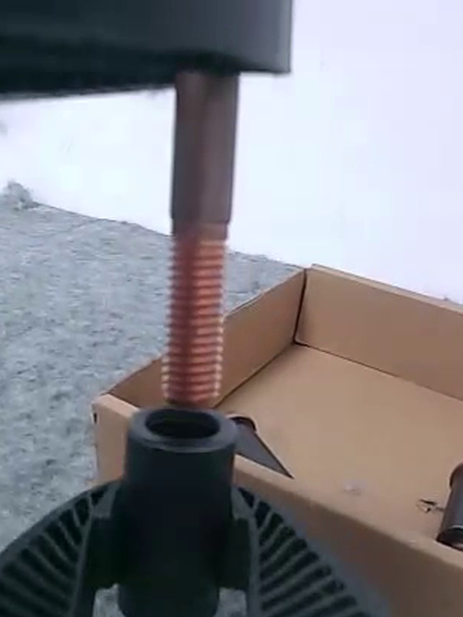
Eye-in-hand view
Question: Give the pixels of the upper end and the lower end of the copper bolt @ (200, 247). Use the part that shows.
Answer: (208, 73) and (192, 406)

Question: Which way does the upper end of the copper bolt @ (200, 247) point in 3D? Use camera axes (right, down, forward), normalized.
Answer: x=0.06, y=-0.96, z=-0.28

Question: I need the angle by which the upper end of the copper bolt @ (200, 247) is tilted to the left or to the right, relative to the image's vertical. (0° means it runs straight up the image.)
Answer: 3° right

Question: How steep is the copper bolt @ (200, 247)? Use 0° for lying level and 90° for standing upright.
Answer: 83°

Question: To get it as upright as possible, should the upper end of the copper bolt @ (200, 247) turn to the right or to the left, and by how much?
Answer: turn it 1° right

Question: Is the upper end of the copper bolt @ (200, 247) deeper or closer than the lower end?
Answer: closer

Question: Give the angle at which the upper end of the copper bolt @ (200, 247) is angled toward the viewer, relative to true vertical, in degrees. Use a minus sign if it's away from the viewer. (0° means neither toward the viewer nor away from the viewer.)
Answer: -6

